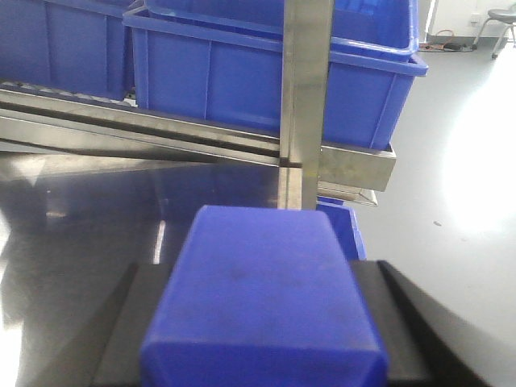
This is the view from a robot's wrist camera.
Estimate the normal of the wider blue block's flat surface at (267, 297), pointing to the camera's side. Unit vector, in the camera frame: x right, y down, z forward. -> [0.00, -0.91, -0.41]
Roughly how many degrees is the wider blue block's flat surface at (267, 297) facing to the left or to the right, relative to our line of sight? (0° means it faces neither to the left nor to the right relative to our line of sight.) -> 1° to the right
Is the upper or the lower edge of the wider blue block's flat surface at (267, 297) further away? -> the upper edge
